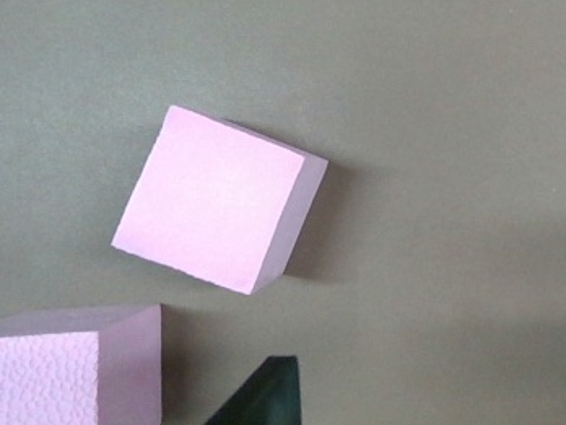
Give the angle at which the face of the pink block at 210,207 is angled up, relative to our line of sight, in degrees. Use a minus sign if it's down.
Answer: -2
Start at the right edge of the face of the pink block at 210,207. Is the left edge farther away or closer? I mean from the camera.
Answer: Farther away
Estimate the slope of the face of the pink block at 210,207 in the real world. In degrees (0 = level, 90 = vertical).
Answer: 1 degree
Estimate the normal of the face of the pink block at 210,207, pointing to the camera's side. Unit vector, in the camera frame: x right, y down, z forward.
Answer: (-0.20, 0.05, -0.98)
